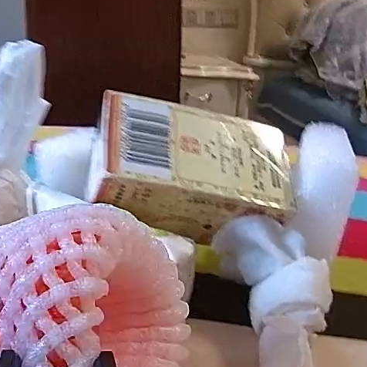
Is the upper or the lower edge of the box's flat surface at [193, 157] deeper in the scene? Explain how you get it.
Normal (right, down, forward): x=0.36, y=-0.49, z=-0.79
Result: upper
